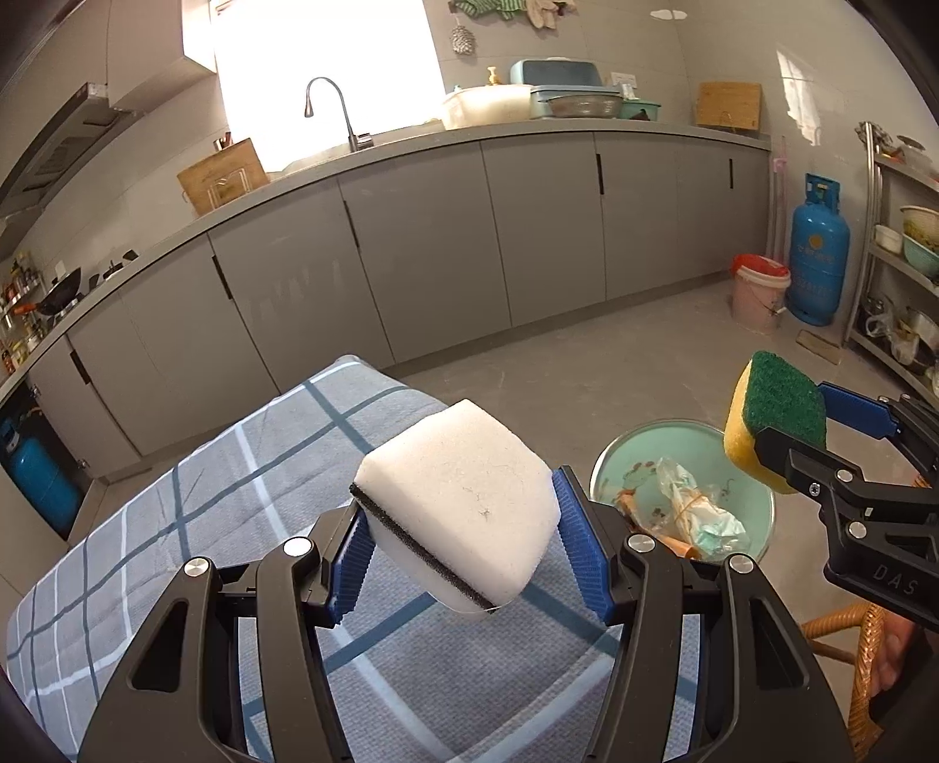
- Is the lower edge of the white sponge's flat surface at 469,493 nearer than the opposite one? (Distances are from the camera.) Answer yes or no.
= yes
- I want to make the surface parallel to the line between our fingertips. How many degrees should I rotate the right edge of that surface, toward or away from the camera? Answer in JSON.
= {"turn": "toward", "degrees": 23}
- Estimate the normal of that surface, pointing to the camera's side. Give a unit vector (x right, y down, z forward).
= [0.41, -0.69, -0.60]
